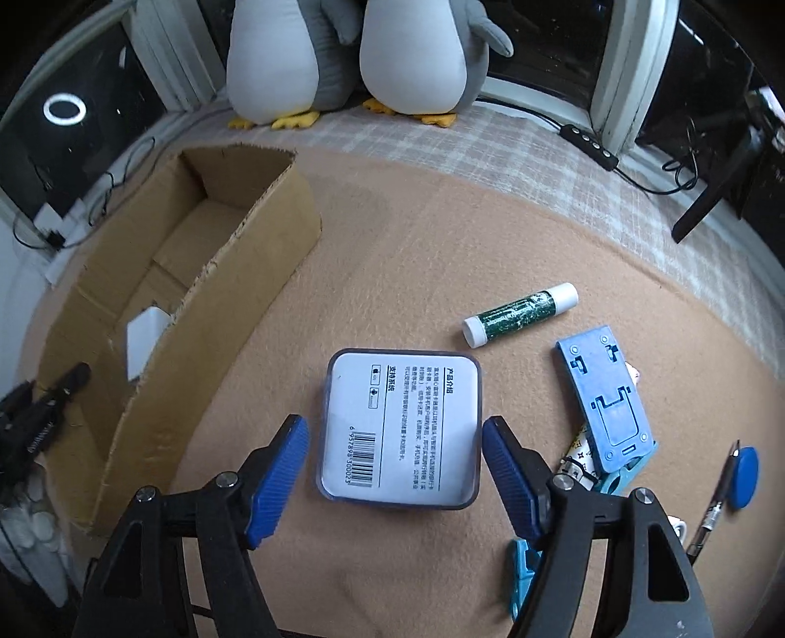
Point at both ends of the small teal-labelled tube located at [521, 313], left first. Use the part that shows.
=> [464, 335] and [577, 291]
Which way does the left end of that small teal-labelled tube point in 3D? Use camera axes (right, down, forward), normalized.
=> x=-0.94, y=0.34, z=-0.06
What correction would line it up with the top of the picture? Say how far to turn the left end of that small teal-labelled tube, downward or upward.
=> Turn it 21° upward
